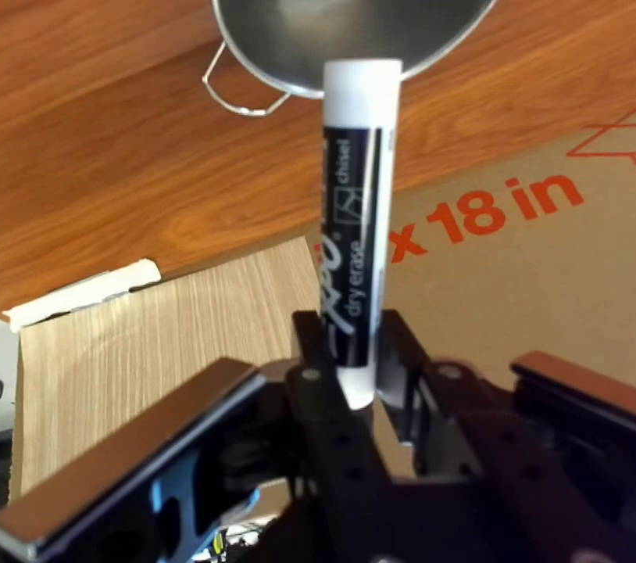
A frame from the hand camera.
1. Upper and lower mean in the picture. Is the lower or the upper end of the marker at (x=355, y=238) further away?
The lower end
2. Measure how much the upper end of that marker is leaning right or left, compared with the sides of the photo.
Right by 2°
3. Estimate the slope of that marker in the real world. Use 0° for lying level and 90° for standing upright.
32°
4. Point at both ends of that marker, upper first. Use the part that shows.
(x=362, y=59) and (x=349, y=409)
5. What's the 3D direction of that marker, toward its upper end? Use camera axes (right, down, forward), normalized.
[0.01, -0.91, -0.42]
